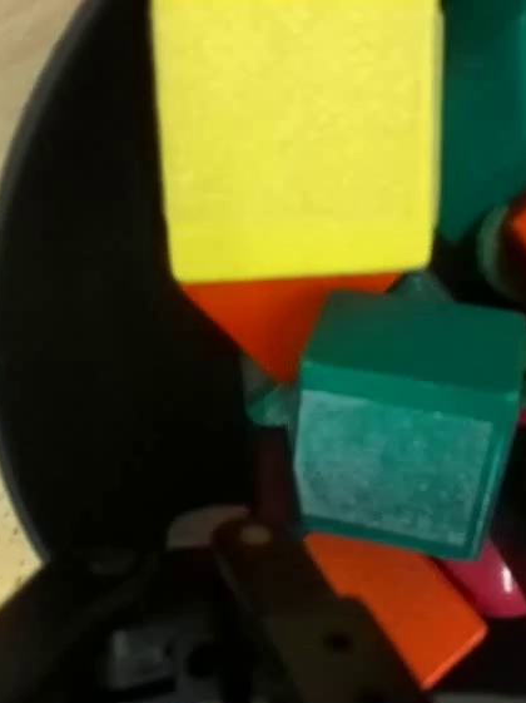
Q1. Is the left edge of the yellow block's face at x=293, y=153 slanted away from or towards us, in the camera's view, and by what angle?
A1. 2° towards us

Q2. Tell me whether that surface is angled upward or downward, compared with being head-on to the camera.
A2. Downward

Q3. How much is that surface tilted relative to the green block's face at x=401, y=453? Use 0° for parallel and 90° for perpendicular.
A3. 14°

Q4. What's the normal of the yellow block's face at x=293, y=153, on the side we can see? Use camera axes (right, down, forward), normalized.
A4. x=0.00, y=0.35, z=-0.94

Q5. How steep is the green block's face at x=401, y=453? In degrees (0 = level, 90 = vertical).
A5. 18°

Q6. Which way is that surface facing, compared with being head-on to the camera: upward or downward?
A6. Downward

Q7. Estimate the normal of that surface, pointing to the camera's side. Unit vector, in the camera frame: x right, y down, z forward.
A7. x=-0.24, y=0.39, z=-0.89

